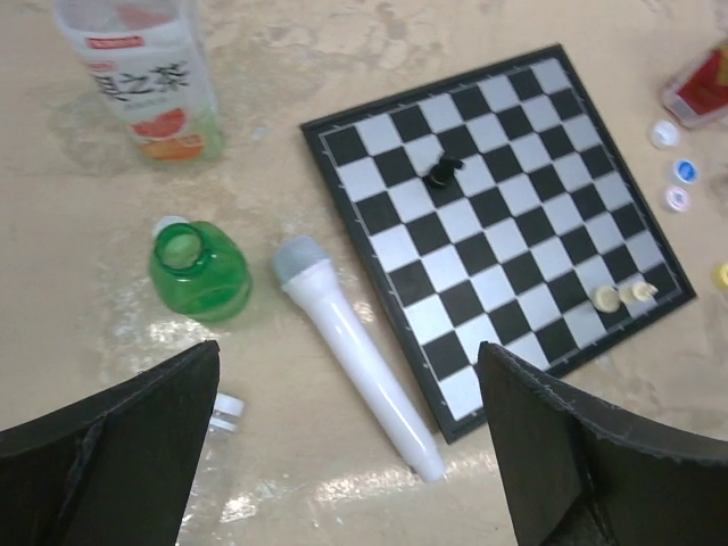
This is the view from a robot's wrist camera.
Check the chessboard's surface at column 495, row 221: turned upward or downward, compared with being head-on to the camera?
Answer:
Up.
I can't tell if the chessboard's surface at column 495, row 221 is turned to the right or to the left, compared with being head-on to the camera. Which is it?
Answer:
Right.
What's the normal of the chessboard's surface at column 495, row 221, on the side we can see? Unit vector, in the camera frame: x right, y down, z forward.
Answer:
[0.19, -0.20, -0.96]
